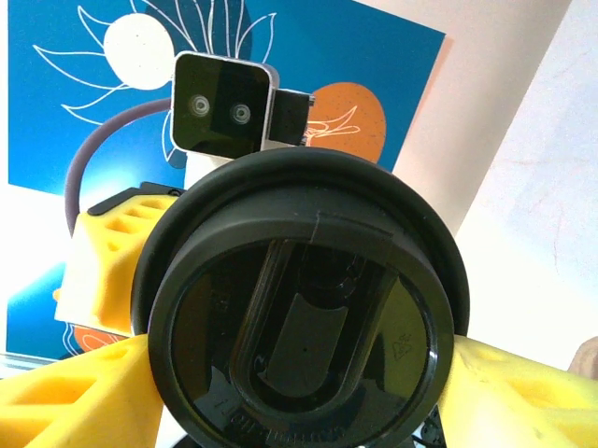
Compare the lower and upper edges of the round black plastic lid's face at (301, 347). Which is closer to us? upper
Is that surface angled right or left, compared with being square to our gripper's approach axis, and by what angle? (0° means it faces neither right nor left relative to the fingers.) 1° right
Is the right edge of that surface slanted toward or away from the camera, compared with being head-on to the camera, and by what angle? 1° away
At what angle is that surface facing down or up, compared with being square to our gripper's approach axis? 13° up
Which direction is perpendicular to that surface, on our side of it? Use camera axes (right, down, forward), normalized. x=0.01, y=0.24, z=-0.97
